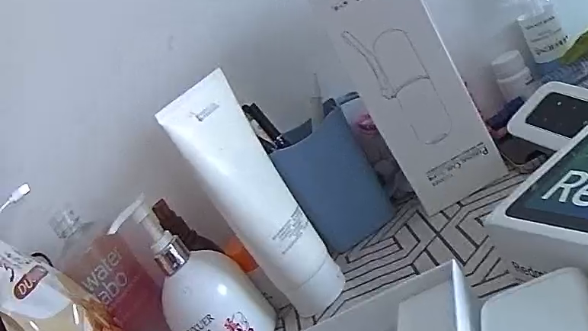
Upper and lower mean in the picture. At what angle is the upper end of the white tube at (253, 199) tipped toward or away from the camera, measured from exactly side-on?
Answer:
9° toward
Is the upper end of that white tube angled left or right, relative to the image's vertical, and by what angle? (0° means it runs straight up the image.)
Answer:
32° left
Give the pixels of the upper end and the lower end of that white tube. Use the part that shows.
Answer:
(189, 88) and (327, 306)
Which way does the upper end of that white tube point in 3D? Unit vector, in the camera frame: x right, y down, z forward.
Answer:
x=-0.54, y=-0.83, z=-0.14
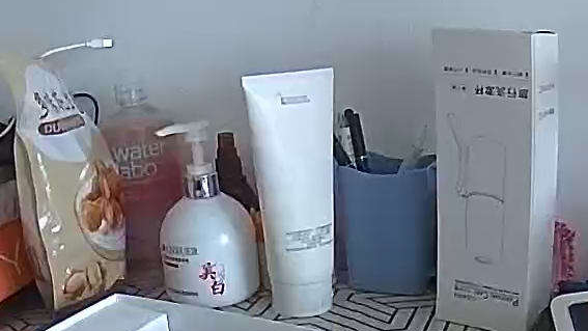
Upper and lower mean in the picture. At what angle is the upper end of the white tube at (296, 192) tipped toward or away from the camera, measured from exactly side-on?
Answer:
10° toward
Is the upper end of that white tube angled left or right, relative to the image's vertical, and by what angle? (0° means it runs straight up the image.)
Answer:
4° left
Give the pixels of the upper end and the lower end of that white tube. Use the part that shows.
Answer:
(287, 70) and (303, 315)
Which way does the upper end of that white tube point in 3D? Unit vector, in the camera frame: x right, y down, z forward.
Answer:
x=-0.06, y=-0.99, z=-0.14
